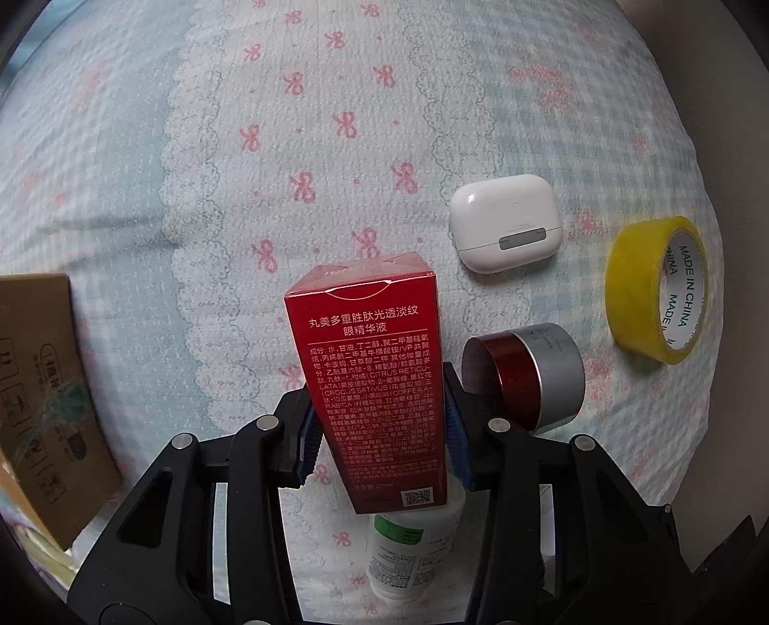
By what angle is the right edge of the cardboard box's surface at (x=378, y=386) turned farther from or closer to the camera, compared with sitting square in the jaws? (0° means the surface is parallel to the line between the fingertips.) 0 degrees
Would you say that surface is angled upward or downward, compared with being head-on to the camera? Downward
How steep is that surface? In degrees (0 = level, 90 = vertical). 12 degrees
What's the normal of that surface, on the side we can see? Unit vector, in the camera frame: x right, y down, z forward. (0.01, 0.31, -0.95)
